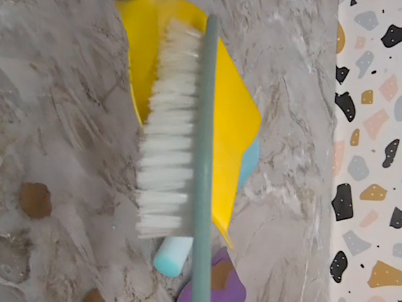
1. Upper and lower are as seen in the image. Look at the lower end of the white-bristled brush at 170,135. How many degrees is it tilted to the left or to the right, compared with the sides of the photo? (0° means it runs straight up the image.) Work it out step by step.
Ends: lower 157,239; upper 184,21
Result: 7 deg left
